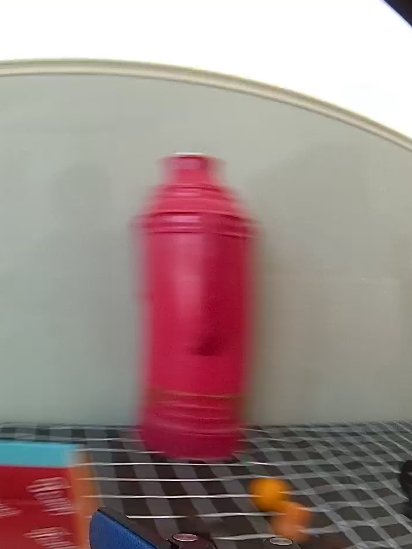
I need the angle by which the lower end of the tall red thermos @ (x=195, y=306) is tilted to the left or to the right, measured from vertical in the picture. 0 deg
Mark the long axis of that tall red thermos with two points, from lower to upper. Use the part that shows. (x=186, y=459) and (x=183, y=154)
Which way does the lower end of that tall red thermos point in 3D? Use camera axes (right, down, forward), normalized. [0.00, 1.00, -0.03]
